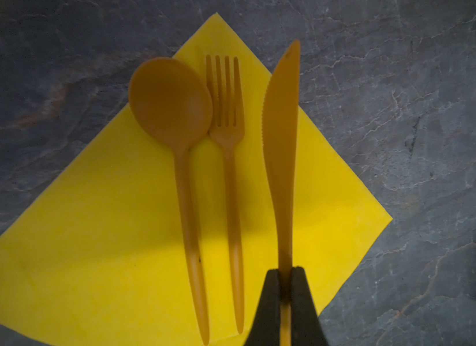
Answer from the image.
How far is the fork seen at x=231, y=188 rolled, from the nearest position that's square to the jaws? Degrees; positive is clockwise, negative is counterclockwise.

-1

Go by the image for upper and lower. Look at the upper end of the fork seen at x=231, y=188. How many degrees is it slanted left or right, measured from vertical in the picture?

Left by 3°.

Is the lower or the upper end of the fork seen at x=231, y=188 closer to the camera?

Upper.

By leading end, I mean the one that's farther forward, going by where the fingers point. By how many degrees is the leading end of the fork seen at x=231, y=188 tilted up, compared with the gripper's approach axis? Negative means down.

72

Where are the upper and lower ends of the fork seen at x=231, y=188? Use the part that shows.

x=224, y=55 and x=240, y=333

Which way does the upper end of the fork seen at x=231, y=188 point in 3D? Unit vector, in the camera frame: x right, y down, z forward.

(-0.06, -0.99, -0.15)

